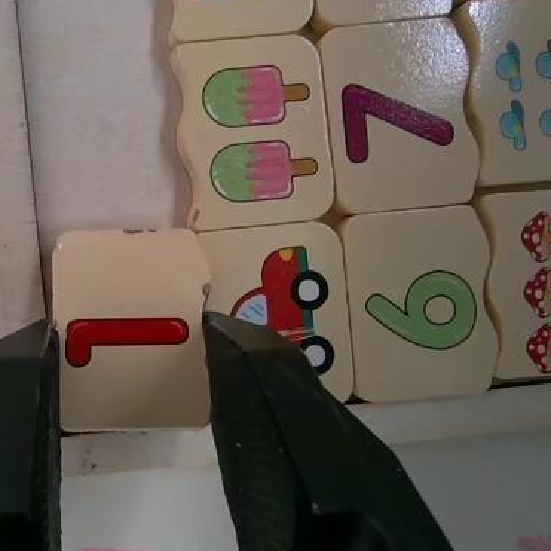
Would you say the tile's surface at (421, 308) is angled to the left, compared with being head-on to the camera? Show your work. Normal (right, down, forward): x=0.34, y=0.02, z=-0.94
Result: no
